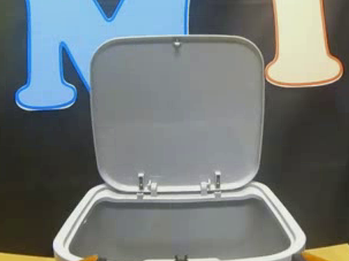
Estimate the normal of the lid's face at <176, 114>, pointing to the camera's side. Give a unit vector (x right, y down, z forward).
(0.07, 0.34, -0.94)
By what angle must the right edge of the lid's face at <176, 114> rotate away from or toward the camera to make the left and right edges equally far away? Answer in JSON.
{"turn": "toward", "degrees": 4}
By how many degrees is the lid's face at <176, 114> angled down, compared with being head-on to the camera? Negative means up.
17
